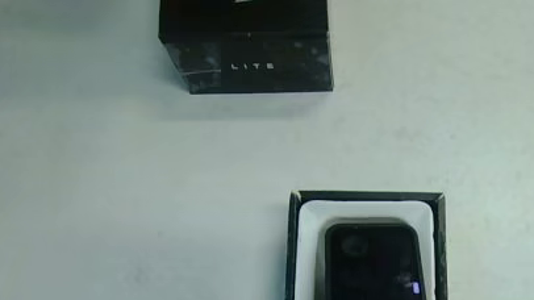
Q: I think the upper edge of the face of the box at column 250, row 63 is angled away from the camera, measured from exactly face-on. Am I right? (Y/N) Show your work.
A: Normal (right, down, forward): x=-0.03, y=0.83, z=-0.56
Result: N
